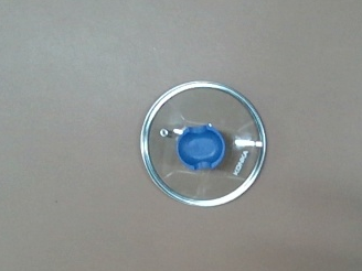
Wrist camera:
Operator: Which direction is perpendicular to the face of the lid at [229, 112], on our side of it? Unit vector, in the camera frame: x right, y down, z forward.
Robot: [-0.14, 0.03, -0.99]
